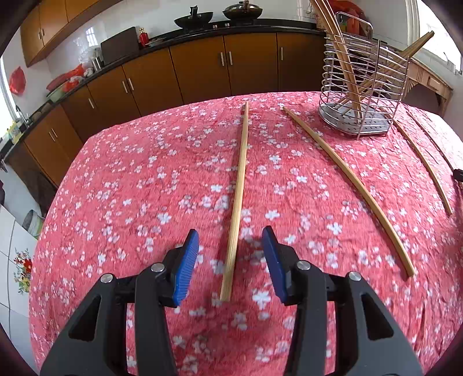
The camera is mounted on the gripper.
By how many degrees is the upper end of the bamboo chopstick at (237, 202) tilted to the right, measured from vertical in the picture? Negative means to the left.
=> 6
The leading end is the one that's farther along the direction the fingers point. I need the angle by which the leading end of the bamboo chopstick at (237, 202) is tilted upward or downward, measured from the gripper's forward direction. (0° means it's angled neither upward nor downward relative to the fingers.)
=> up by 37 deg
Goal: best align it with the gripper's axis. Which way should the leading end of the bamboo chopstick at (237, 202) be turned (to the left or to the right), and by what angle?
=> turn it left by 8 deg
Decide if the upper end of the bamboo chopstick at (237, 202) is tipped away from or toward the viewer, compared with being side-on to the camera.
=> away
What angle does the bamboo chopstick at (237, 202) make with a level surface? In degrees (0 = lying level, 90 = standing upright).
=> 0 deg
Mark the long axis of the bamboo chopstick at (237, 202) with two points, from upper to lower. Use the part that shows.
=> (248, 101) and (225, 302)
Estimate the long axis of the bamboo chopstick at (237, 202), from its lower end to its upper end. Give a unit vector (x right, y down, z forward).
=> [0.11, -0.79, 0.61]
